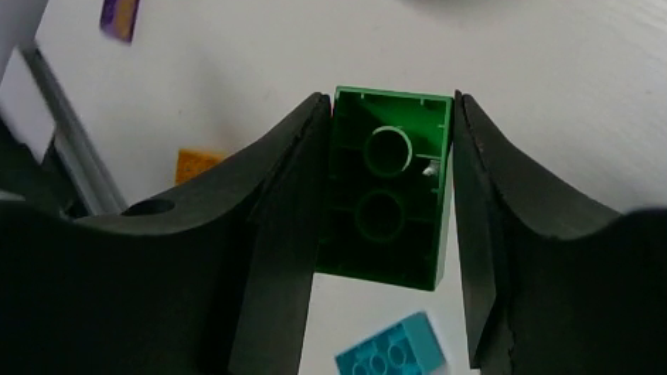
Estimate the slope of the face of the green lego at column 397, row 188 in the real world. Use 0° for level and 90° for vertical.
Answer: 29 deg
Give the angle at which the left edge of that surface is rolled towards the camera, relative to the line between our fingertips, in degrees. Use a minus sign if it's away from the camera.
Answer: -8
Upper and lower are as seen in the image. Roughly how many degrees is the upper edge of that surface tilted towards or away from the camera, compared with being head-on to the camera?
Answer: Away by 2 deg
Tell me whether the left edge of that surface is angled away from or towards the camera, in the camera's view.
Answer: Away
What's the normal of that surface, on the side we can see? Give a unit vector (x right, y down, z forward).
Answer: [-0.27, -0.03, -0.96]
